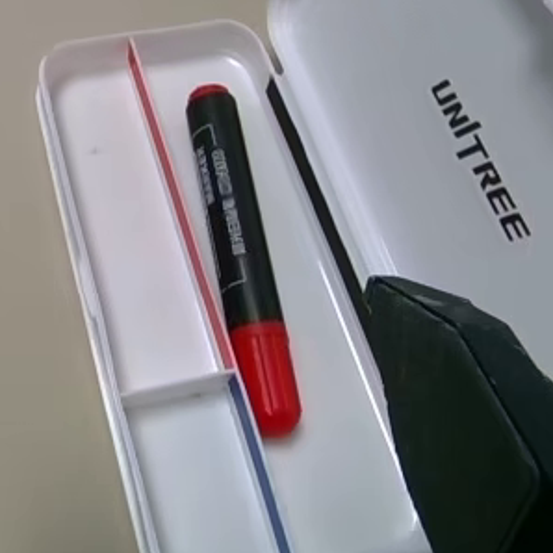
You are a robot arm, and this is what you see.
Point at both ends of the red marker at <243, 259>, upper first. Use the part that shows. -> <208, 85> and <278, 436>
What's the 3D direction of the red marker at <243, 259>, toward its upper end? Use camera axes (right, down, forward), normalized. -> [-0.19, -0.91, 0.37]
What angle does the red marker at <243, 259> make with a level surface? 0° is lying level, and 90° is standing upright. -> 1 degree
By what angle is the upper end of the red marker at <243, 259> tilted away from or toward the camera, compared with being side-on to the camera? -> away by 25 degrees
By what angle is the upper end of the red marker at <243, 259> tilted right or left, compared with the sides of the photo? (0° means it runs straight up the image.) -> left by 11 degrees
